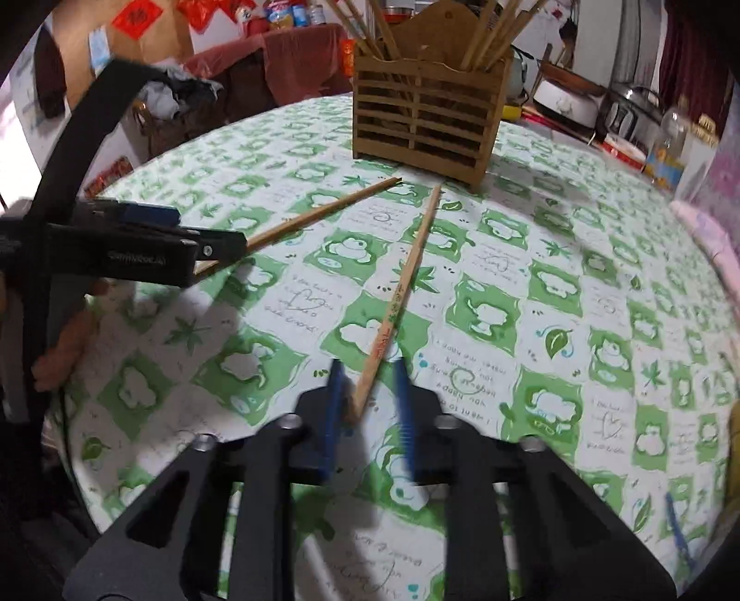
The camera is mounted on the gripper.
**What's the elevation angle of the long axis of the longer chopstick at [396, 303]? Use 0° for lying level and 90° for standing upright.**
1 deg

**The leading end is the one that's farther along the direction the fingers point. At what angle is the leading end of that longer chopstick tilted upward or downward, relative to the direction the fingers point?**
33 deg up

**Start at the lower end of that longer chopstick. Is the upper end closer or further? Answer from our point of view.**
Further

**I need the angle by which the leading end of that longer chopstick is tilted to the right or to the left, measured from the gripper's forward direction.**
23 deg right

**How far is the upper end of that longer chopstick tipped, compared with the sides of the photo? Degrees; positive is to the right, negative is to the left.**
21

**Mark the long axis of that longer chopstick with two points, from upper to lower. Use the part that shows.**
[440, 185] and [349, 420]

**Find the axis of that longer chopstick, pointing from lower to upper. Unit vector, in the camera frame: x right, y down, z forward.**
[0.34, -0.71, 0.62]

